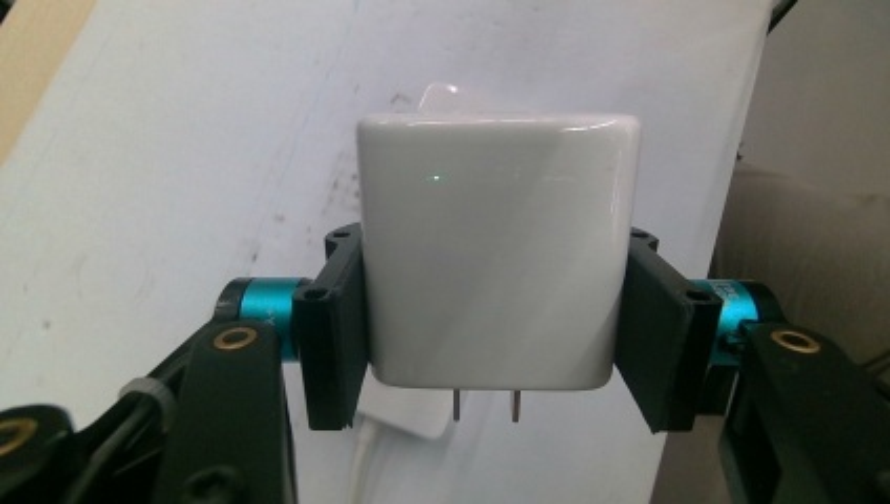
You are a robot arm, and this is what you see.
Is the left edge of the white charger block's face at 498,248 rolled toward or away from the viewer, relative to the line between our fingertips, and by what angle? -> Away from the viewer by 2 degrees
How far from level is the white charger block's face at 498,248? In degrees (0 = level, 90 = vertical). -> 29 degrees
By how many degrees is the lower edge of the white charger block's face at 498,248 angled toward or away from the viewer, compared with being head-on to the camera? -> Away from the viewer by 16 degrees
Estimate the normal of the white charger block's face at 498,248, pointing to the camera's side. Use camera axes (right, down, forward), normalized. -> x=-0.04, y=0.29, z=-0.96
